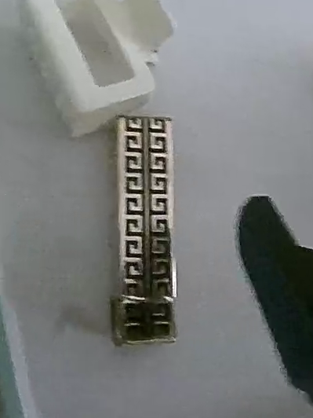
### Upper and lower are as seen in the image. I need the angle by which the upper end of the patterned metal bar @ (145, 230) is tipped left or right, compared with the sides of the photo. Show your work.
Ends: upper (141, 116); lower (148, 344)
Result: left by 2 degrees

